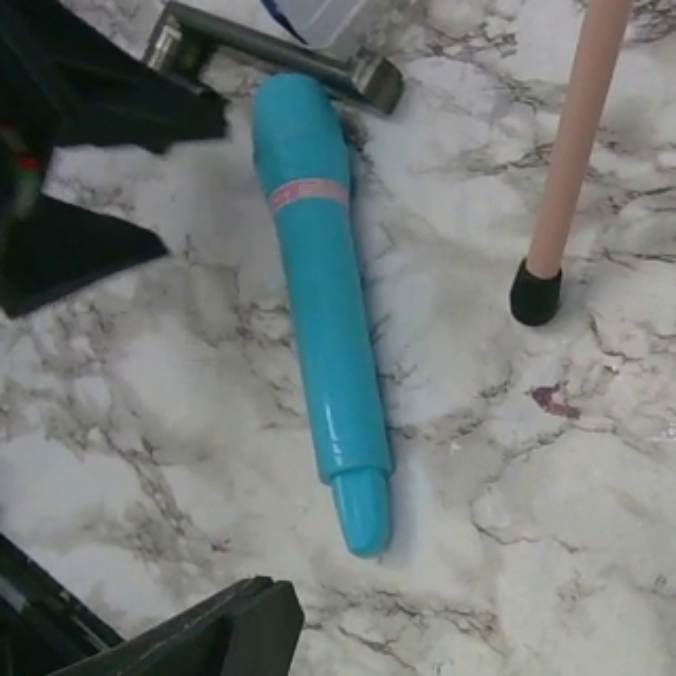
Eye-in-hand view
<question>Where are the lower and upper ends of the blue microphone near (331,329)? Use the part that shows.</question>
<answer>(369,557) and (289,74)</answer>
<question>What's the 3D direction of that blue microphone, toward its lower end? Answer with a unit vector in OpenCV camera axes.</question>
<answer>x=0.13, y=0.91, z=-0.39</answer>
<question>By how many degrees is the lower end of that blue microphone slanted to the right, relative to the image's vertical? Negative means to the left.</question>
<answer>9</answer>
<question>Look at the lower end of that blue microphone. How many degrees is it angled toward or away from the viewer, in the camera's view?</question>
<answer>26 deg toward.</answer>
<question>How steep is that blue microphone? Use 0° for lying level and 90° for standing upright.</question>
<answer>4 deg.</answer>
